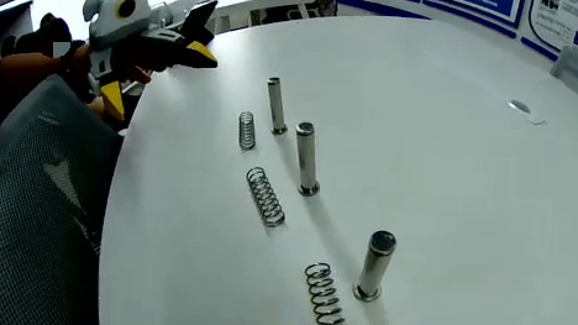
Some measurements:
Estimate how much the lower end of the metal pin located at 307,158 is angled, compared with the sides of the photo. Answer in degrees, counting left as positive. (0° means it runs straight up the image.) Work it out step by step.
Ends: lower 309,194; upper 304,122
Result: -4

